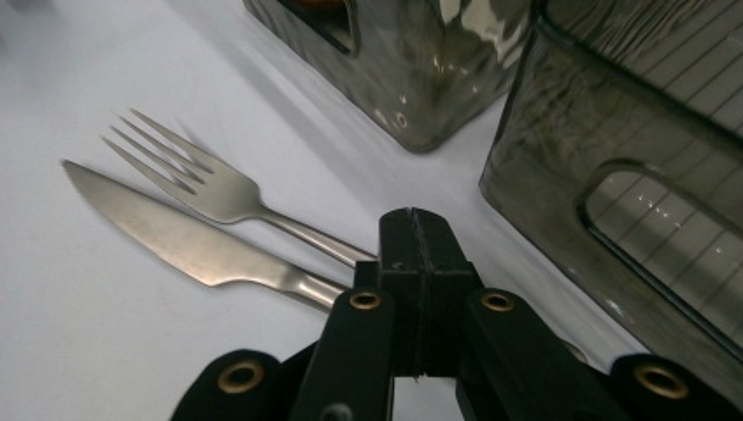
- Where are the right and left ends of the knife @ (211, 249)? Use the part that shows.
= (338, 305) and (52, 179)
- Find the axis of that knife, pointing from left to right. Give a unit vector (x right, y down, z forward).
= [0.91, 0.31, -0.29]
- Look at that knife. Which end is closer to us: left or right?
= Right
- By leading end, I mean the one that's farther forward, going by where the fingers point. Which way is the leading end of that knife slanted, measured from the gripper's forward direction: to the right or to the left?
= Left
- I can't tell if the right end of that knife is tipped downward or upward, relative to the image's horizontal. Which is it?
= Down
